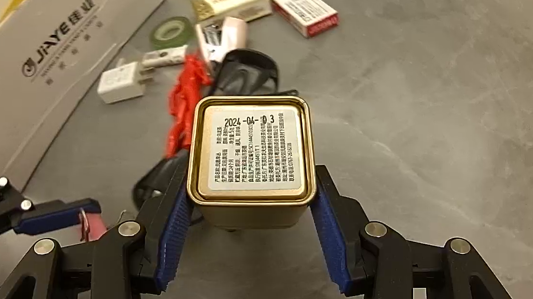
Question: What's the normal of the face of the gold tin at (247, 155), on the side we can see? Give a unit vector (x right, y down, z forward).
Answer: x=0.01, y=-0.40, z=-0.92

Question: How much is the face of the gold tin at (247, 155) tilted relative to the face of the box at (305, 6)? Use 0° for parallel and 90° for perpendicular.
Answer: 10°

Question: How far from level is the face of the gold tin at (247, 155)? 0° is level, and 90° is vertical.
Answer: 10°

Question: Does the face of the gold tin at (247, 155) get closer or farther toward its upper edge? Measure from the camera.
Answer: Farther

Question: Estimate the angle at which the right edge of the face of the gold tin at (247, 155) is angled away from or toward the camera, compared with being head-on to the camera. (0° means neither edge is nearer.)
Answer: Toward the camera by 3°

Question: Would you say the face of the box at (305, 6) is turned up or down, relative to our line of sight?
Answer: Up

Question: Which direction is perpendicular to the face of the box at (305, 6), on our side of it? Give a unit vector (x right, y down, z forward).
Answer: x=-0.16, y=-0.46, z=-0.88

